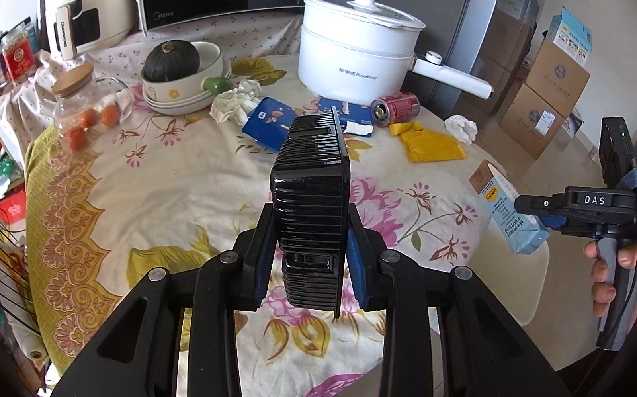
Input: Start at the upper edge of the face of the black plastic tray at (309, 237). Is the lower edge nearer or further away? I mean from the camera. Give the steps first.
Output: Normal (right, down, forward): (-0.17, 0.50, -0.85)
Result: Further away.
